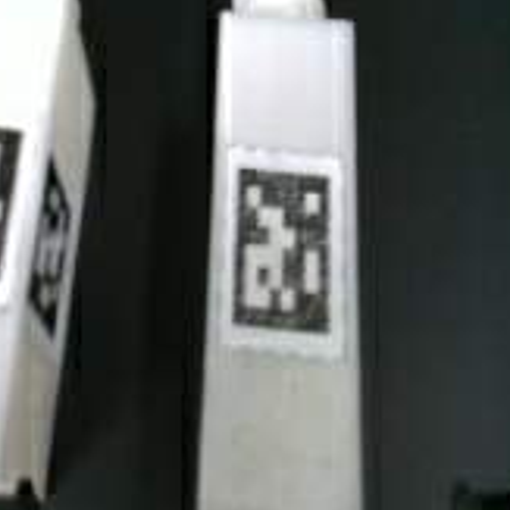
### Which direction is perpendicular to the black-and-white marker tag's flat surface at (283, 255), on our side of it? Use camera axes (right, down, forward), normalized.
x=0.09, y=-0.36, z=-0.93

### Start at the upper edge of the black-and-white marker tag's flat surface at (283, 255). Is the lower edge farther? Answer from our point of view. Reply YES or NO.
NO

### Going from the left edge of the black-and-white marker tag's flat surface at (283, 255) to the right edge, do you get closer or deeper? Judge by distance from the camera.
Deeper.

